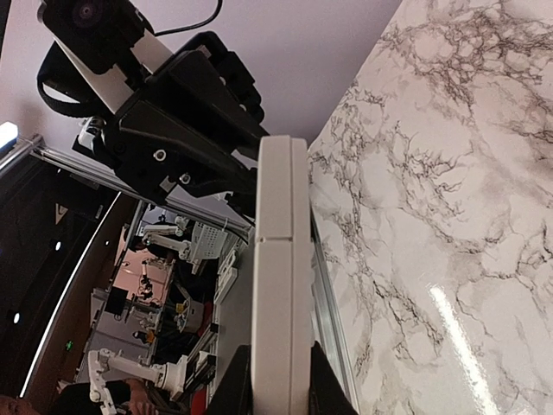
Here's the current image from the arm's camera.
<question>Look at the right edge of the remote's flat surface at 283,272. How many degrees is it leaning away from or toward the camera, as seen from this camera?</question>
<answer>5° away from the camera</answer>
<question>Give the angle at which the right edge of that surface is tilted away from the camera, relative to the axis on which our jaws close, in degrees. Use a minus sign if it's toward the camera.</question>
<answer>2</answer>
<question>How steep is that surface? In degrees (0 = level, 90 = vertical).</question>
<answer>68°</answer>
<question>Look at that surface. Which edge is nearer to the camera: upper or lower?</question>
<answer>the lower edge</answer>
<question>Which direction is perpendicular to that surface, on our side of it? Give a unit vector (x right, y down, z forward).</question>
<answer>x=0.06, y=-0.36, z=-0.93</answer>
